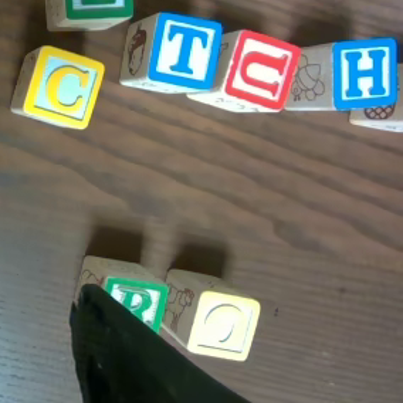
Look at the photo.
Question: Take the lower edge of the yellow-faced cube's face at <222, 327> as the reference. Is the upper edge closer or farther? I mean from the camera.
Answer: Closer

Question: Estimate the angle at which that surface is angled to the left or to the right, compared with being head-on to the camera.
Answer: 34° right

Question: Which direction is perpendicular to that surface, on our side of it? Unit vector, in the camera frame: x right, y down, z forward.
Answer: (0.52, 0.18, -0.84)

